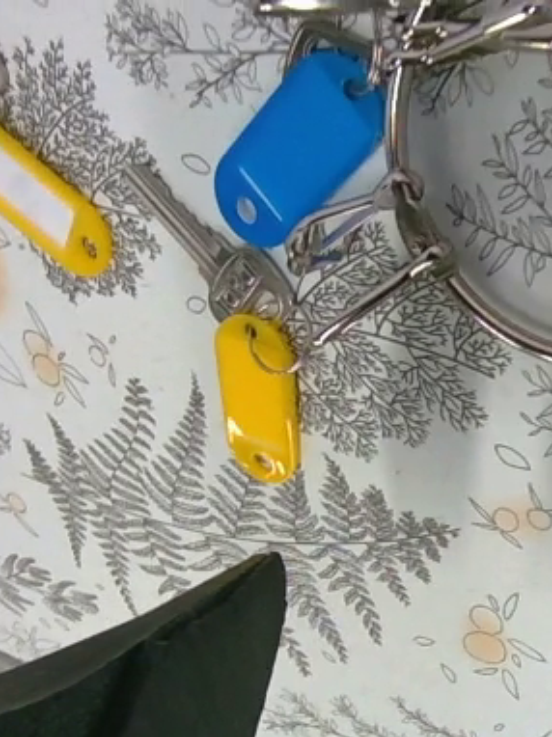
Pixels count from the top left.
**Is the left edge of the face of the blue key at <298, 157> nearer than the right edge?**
Nope

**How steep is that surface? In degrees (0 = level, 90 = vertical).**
1 degree

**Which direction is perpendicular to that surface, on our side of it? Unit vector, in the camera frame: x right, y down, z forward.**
x=-0.60, y=0.36, z=-0.72

